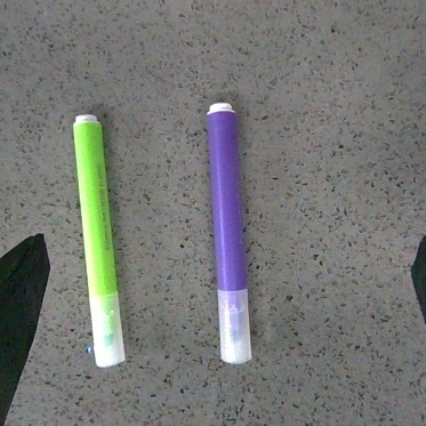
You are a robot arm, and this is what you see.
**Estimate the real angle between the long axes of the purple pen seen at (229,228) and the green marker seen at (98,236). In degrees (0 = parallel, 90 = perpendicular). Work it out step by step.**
Ends: upper (221,102); lower (238,363)
Axis, lower to upper (right, down, forward): [-0.06, -1.00, 0.02]
Other ends: upper (87,115); lower (110,366)
Other axis, lower to upper: [-0.12, -0.99, 0.03]
Result: 4°

